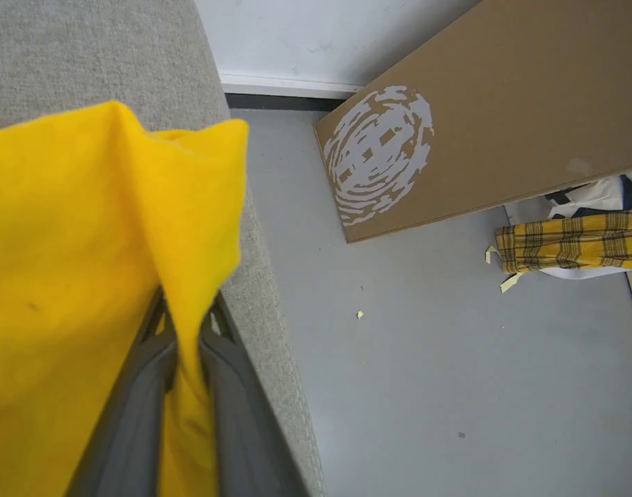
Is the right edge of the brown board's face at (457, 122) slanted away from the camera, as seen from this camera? Nope.
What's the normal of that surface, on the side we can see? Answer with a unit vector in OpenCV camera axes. (-0.65, 0.15, -0.75)
